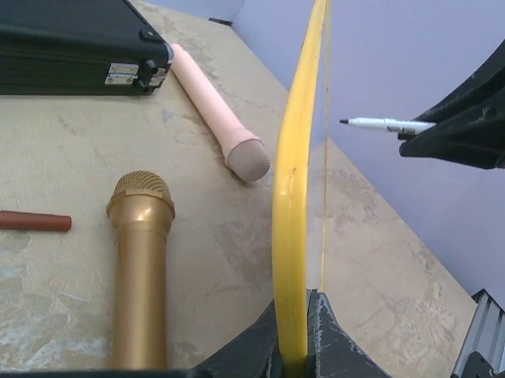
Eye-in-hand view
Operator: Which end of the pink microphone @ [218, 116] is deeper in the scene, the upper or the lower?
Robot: Upper
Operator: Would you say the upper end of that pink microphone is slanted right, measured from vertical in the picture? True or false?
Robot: False
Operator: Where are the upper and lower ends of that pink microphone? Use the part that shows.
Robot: [171, 45] and [260, 178]
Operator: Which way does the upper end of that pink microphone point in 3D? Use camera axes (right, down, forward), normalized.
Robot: (-0.45, -0.70, 0.55)
